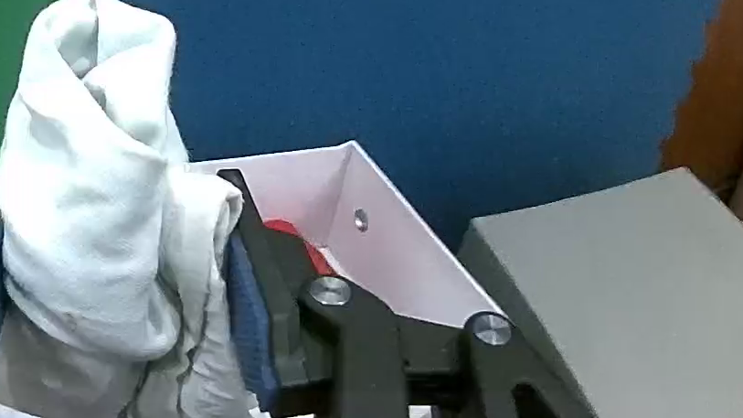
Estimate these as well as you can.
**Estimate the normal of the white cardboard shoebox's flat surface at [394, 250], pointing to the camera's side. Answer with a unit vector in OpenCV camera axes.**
[-0.83, 0.19, -0.52]

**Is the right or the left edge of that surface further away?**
the left edge

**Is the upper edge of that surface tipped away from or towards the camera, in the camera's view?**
towards the camera

